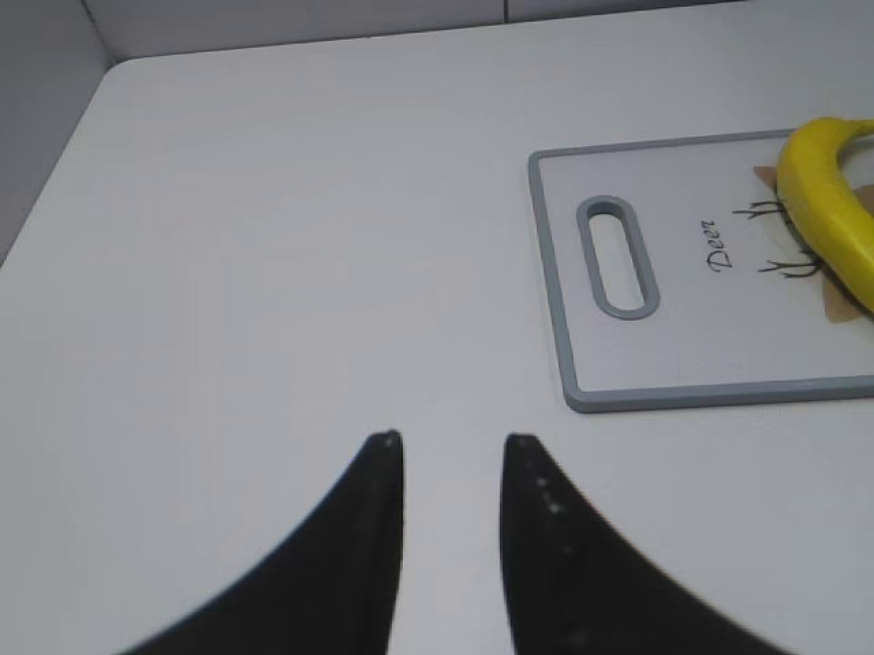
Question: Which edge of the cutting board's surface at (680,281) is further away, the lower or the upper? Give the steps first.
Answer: Normal (right, down, forward): [-0.08, -0.61, -0.79]
Result: Upper

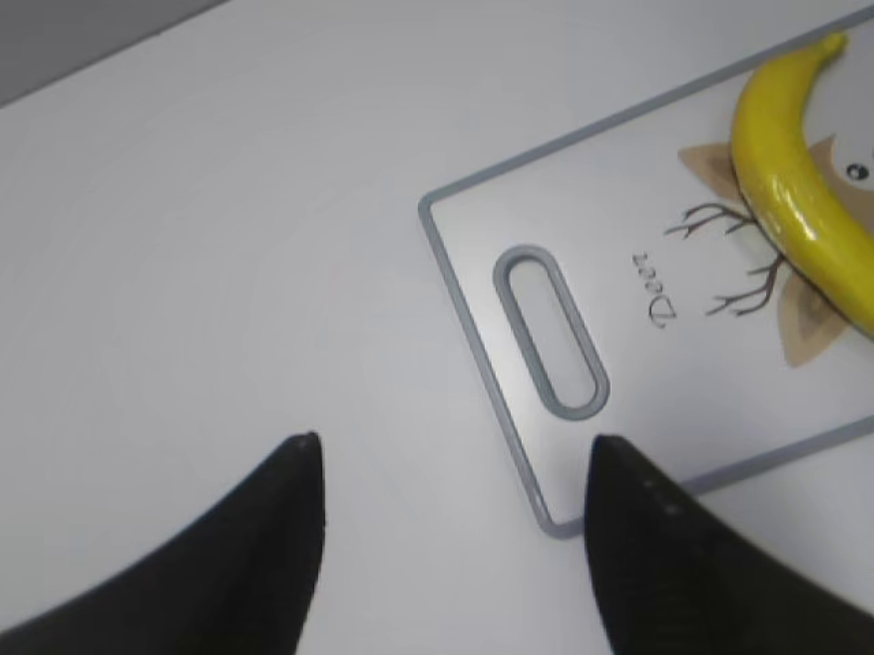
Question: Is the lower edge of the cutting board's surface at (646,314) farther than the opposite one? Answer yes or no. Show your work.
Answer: Normal (right, down, forward): [-0.16, -0.15, -0.98]
Result: No

